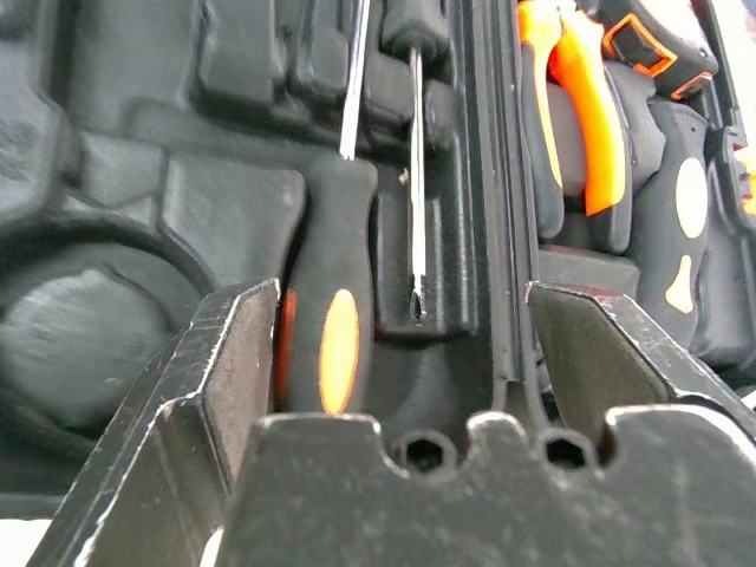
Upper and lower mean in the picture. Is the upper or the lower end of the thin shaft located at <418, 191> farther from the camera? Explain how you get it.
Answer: Ends: lower <418, 321>; upper <417, 47>
Axis, upper to lower (right, down, forward): (-0.02, 0.98, -0.20)
Result: The upper end.
